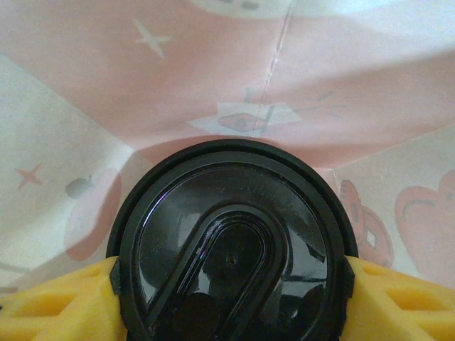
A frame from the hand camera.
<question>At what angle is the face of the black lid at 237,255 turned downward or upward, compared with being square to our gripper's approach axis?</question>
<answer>upward by 42°</answer>
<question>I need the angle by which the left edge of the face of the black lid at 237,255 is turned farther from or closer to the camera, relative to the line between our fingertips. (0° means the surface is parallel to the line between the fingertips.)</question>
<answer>0°</answer>
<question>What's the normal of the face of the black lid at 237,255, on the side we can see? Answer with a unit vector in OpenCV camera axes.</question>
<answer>x=-0.02, y=-0.29, z=-0.96</answer>
